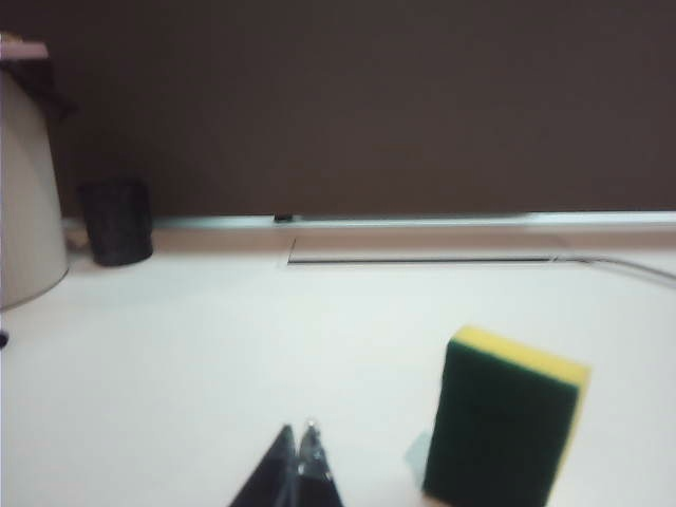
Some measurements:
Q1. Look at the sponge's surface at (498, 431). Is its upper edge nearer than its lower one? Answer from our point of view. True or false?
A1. true

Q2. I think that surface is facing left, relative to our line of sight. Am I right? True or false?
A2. true

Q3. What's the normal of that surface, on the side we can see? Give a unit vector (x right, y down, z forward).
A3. (-0.58, 0.19, -0.80)

